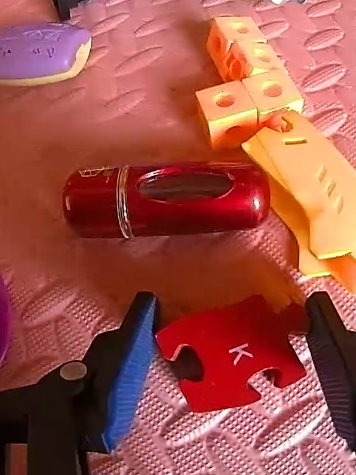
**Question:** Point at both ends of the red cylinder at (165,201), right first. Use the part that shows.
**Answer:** (269,198) and (62,205)

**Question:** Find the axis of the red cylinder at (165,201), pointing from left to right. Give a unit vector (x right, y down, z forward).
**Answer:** x=1.00, y=-0.03, z=-0.06

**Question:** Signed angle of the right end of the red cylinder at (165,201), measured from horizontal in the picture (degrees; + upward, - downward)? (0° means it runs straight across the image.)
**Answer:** 2

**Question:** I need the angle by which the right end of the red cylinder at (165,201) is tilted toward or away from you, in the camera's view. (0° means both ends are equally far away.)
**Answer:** 6 deg toward

